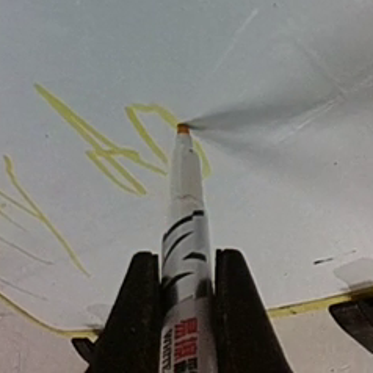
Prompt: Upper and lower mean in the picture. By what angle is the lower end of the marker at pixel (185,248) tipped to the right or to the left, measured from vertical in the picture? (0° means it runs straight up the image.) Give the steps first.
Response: Ends: lower (186,372); upper (185,124)
Result: 0°

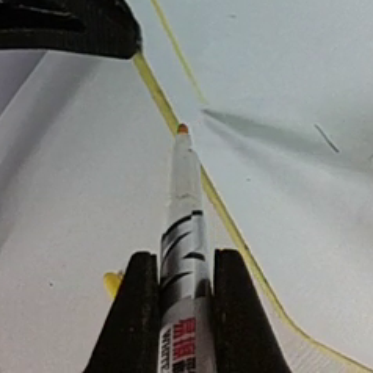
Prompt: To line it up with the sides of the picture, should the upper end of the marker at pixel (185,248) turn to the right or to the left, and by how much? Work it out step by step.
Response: Ends: upper (187,124); lower (184,372)
Result: Turn it to the left by 1°

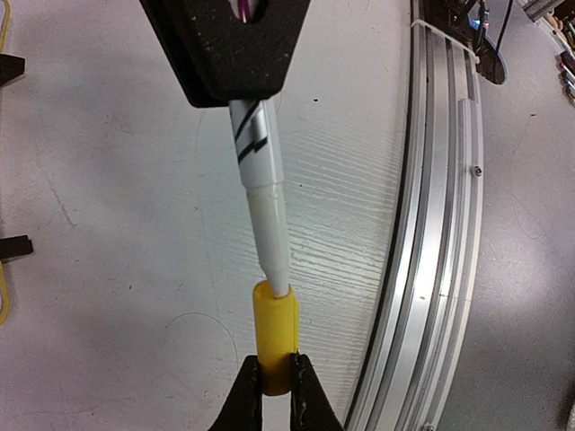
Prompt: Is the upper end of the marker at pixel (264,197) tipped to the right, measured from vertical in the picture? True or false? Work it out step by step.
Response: Ends: upper (249,98); lower (281,297)
Result: False

